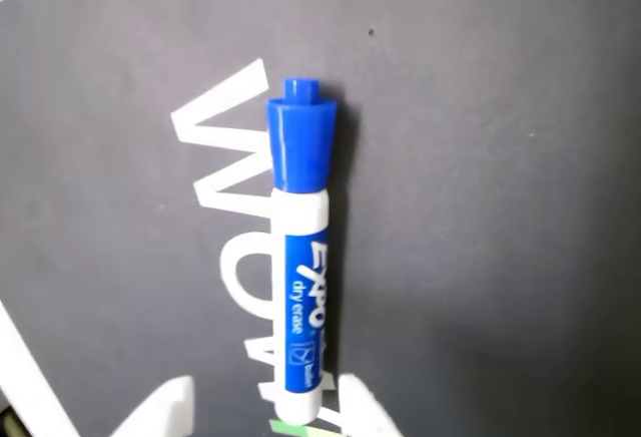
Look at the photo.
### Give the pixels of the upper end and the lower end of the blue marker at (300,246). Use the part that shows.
(303,78) and (297,424)

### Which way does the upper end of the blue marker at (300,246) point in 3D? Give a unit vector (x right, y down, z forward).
(0.04, -0.92, -0.39)

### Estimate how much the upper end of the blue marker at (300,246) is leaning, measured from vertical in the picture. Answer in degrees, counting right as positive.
1

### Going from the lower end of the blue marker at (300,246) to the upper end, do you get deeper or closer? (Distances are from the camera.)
closer

